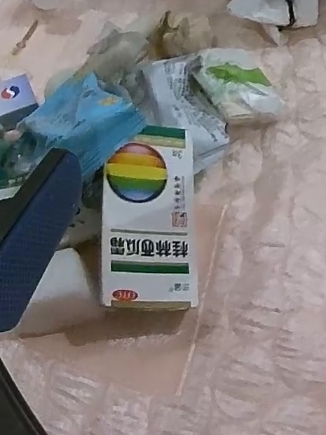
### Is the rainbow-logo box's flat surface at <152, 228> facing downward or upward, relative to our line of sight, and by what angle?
Upward by 8°.

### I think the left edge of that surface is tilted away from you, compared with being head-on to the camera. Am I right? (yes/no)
No.

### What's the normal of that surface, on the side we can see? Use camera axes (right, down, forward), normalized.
(0.20, -0.16, -0.97)

